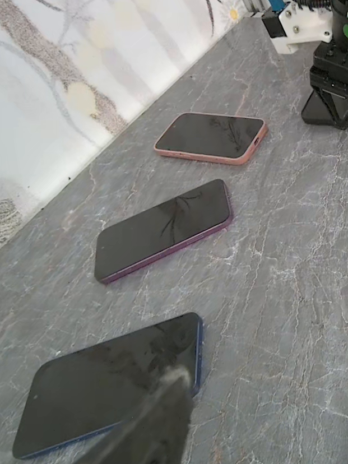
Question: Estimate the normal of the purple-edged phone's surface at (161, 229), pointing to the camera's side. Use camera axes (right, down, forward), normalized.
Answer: x=-0.49, y=-0.58, z=-0.65

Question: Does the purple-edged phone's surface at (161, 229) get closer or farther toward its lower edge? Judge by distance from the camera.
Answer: closer

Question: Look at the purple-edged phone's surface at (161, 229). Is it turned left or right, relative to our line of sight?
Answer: left

